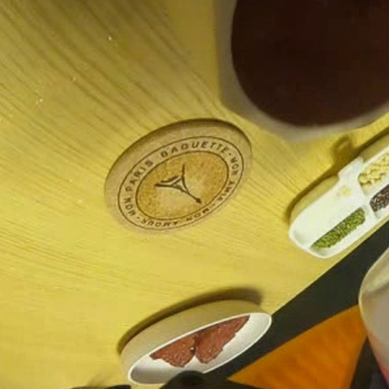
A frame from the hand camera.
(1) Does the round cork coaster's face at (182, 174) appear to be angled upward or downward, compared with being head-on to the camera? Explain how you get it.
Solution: Normal (right, down, forward): (0.47, 0.67, -0.57)
Result: Down.
